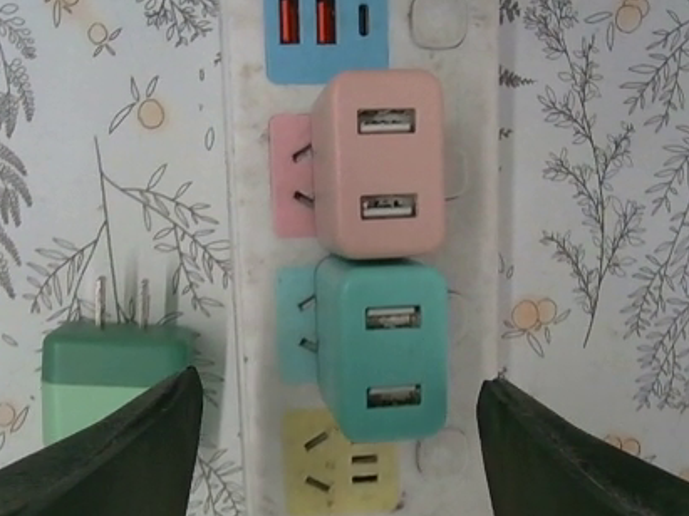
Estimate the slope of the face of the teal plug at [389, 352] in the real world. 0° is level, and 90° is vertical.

0 degrees.

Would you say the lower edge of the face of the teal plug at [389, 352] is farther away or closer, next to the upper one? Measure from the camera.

Farther away.

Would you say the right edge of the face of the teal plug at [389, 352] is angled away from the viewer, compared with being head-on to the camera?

Yes.

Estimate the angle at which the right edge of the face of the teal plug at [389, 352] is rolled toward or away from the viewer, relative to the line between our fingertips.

8 degrees away from the viewer.

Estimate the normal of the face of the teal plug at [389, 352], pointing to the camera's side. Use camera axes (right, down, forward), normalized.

x=0.13, y=0.08, z=-0.99

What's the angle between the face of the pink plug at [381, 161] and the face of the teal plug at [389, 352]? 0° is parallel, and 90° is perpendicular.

1 degree.

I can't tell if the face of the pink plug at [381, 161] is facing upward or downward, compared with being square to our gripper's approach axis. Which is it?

Upward.

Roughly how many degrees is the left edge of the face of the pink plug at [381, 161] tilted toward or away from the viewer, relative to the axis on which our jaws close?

7 degrees toward the viewer.

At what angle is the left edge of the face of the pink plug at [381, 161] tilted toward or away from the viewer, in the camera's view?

10 degrees toward the viewer.

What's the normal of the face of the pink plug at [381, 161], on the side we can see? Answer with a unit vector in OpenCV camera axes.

x=0.12, y=0.06, z=-0.99

